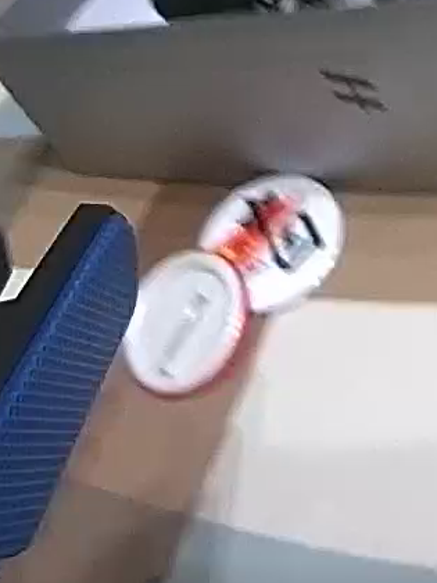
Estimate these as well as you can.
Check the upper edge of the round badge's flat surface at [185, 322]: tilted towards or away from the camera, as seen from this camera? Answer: away from the camera
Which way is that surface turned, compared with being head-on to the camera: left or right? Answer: left
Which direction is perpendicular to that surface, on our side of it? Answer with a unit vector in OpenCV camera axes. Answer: x=-0.57, y=-0.42, z=-0.71
